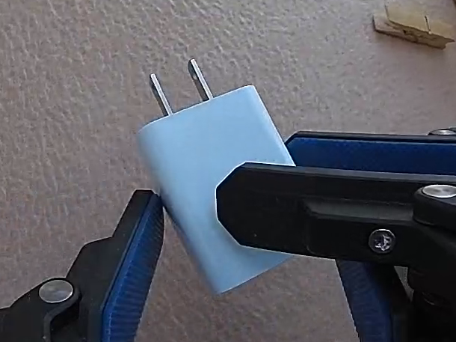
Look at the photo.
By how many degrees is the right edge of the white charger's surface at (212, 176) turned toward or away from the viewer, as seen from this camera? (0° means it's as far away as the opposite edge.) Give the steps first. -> Normal (right, down, forward): x=0.13, y=-0.03, z=-0.99
Result: away from the viewer by 6 deg
